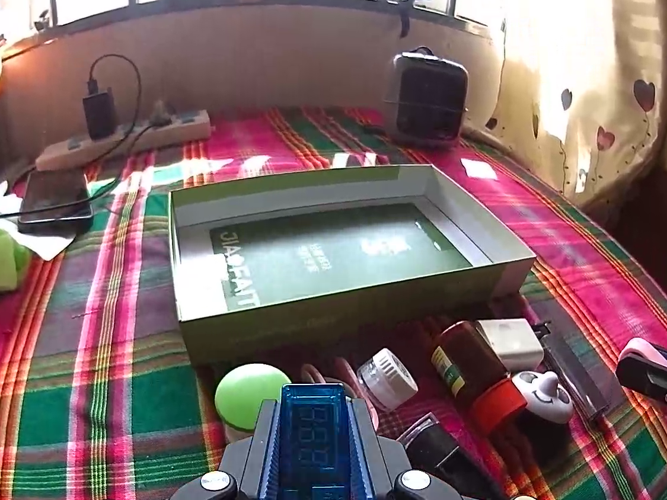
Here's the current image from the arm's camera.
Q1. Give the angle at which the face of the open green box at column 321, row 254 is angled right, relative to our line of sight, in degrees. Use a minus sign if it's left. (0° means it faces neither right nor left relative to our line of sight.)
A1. 7

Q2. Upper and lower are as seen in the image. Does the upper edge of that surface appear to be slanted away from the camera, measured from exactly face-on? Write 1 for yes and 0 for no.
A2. 1

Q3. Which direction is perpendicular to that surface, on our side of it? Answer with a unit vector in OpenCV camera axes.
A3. (0.10, -0.80, -0.59)

